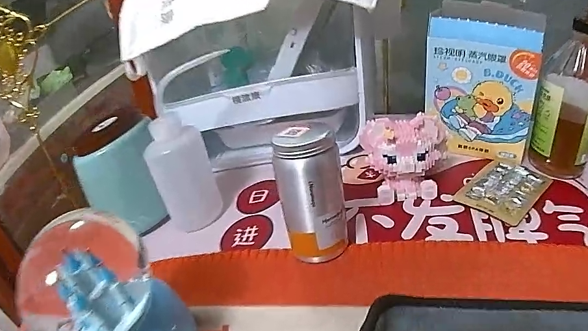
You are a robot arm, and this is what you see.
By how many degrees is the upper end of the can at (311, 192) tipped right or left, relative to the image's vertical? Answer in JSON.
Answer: {"direction": "left", "degrees": 8}
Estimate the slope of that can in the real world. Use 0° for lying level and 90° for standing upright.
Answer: 82 degrees
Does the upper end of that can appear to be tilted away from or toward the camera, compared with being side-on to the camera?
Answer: toward
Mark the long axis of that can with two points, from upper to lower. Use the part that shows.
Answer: (302, 123) and (322, 262)
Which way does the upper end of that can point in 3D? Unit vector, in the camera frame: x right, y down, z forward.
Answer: (-0.16, -0.92, -0.37)
